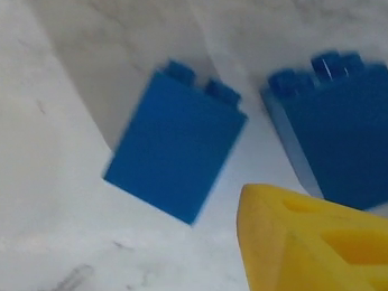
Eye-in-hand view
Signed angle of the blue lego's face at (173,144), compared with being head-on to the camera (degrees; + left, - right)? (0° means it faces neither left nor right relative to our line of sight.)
0
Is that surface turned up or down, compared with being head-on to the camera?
down
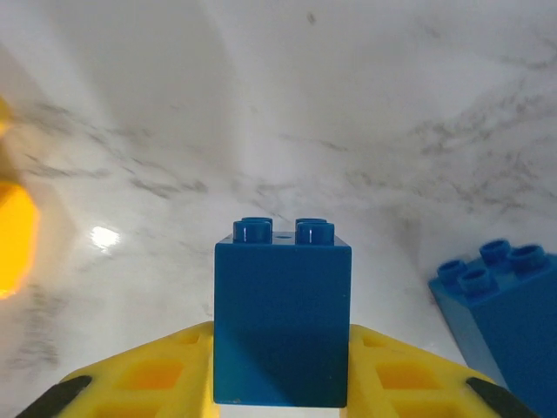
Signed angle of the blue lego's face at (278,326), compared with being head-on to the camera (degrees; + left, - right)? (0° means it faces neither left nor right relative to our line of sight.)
-1
